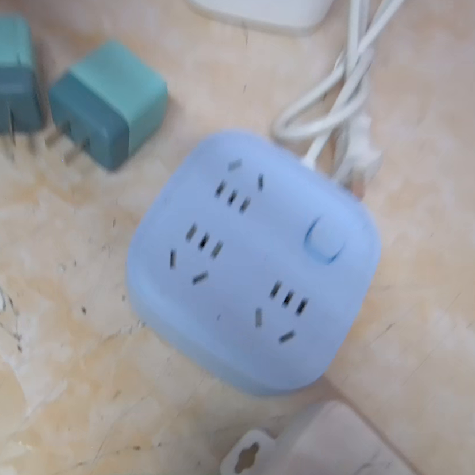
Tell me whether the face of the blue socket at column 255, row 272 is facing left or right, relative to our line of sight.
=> right
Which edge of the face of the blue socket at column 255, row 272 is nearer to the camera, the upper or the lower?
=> the lower edge
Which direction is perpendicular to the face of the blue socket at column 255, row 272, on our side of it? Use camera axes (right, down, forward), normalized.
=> [0.27, -0.46, -0.85]
